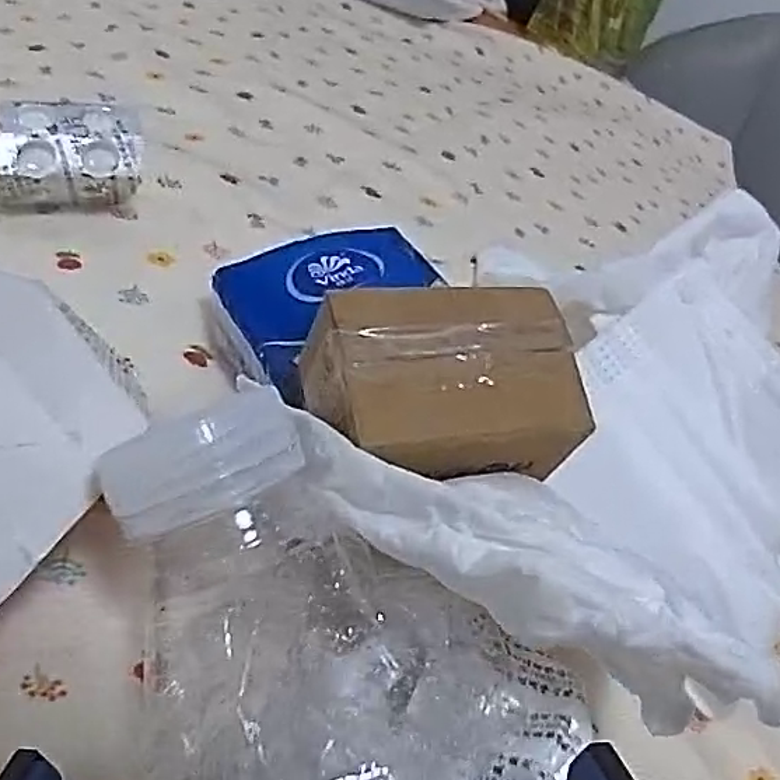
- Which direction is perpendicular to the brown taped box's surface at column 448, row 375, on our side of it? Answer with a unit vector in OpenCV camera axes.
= [0.28, -0.48, -0.83]
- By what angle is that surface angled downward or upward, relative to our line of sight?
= 31 deg up.
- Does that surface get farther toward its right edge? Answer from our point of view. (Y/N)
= Y
